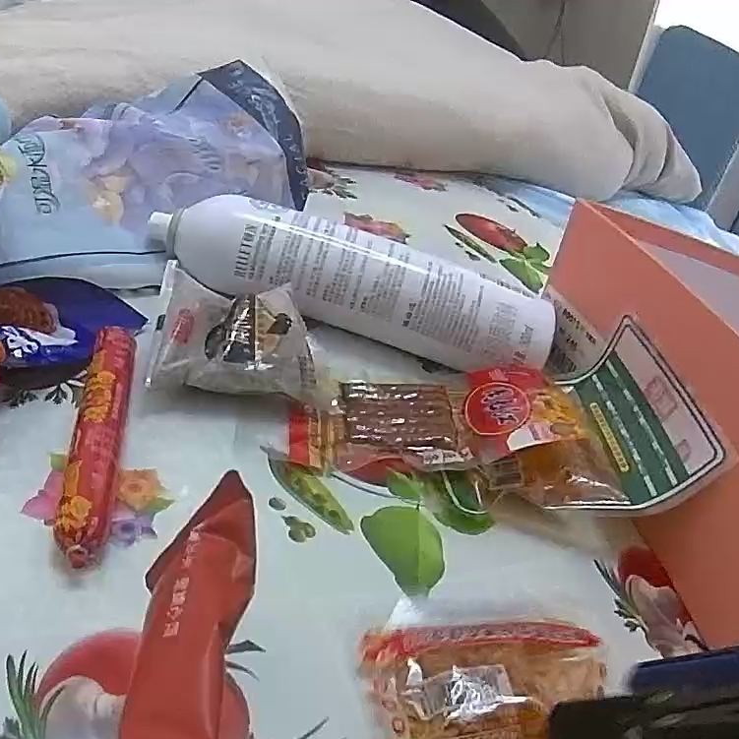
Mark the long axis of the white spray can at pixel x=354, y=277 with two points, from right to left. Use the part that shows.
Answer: x=547, y=352 and x=152, y=222
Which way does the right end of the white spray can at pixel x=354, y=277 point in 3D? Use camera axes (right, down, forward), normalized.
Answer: (0.95, 0.32, 0.04)
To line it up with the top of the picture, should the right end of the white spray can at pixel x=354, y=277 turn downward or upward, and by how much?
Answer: Turn it upward by 18 degrees
